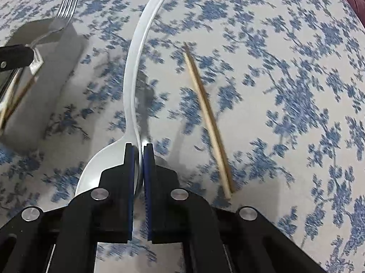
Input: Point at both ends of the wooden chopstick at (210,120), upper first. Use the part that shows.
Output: (183,43) and (231,198)
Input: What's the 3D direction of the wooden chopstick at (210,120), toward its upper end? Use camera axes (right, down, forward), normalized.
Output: (-0.21, -0.89, 0.40)
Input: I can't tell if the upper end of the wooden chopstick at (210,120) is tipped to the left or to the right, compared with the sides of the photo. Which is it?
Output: left
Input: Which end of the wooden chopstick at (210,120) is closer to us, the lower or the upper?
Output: lower
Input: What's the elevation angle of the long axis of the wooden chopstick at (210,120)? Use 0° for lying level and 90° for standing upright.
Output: 0°
